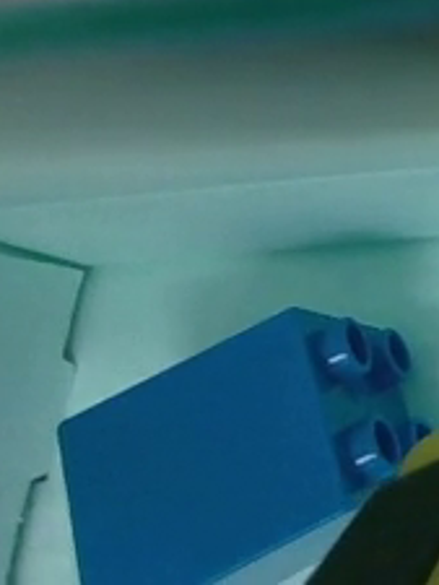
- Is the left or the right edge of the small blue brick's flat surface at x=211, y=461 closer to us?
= right
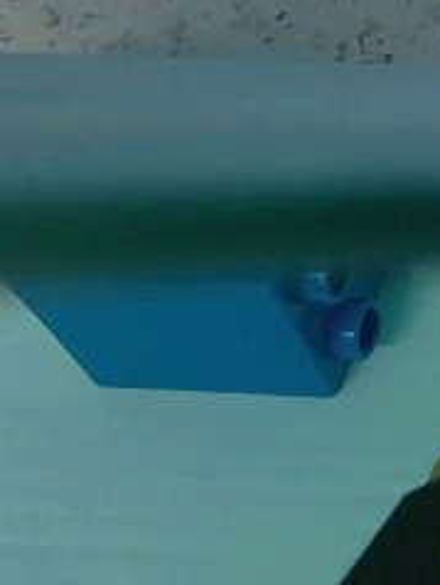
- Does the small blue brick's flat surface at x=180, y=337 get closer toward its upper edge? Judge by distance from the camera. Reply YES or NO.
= YES
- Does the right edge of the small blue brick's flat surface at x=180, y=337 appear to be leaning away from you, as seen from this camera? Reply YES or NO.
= NO
